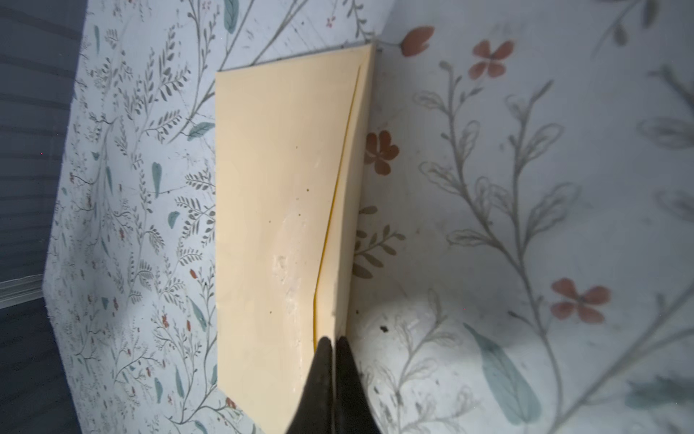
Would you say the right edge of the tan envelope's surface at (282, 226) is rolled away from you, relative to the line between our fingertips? No.
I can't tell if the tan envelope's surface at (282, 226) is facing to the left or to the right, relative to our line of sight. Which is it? Left.
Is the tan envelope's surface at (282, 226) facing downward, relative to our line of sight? Yes.
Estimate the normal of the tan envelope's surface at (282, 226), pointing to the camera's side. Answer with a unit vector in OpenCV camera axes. x=-0.51, y=0.13, z=-0.85
